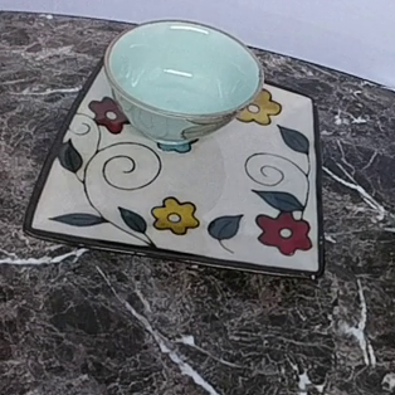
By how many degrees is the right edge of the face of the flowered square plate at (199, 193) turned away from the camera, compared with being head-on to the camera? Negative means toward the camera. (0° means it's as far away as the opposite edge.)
13
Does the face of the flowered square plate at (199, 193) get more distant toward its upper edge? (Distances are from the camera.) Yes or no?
yes
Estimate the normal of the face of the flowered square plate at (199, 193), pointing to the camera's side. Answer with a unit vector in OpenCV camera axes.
x=0.16, y=-0.64, z=-0.75
